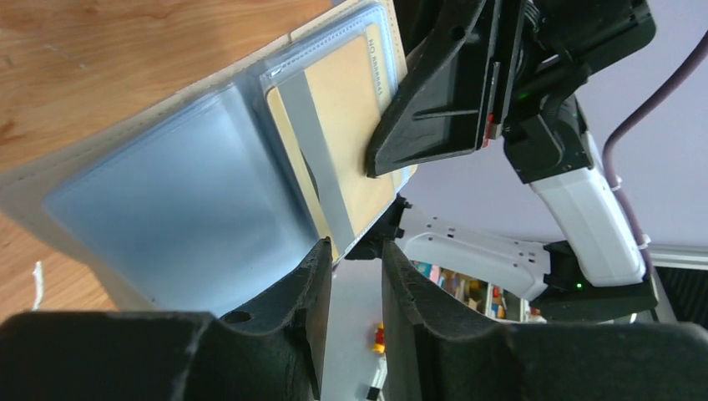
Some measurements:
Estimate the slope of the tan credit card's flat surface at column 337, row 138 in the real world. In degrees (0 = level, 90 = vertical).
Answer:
18°.
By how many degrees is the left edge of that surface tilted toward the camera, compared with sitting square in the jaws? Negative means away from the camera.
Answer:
52
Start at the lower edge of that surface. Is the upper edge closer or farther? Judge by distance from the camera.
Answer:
Closer.
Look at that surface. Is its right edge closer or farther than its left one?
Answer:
Farther.
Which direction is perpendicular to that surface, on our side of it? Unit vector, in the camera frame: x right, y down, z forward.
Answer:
x=0.78, y=0.27, z=-0.57
